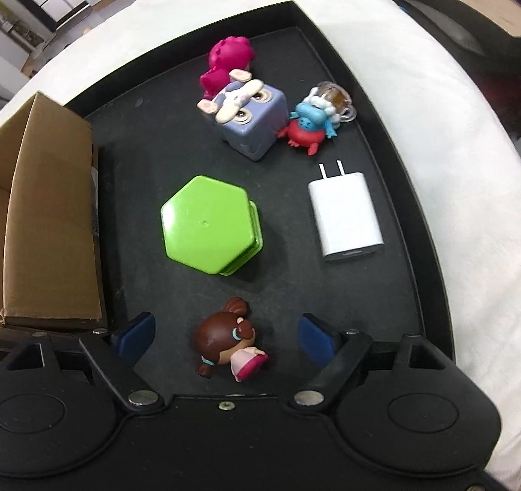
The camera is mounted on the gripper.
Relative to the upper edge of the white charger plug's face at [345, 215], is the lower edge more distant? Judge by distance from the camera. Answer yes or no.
no
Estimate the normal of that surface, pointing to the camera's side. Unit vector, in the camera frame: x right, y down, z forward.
x=-0.21, y=-0.24, z=-0.95
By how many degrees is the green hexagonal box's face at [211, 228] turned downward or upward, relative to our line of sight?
8° up
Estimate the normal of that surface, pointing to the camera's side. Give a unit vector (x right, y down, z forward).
x=-0.05, y=-0.08, z=-1.00
